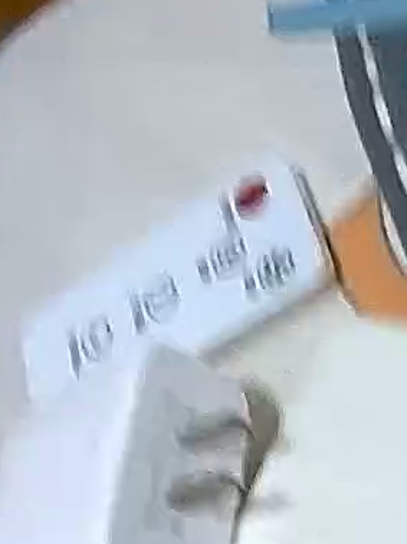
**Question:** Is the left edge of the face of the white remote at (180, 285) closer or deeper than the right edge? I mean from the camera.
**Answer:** Deeper.

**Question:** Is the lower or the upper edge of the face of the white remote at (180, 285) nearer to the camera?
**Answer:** Lower.

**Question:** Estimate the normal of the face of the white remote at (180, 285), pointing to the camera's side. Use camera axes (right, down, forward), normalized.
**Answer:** [-0.58, -0.46, -0.67]

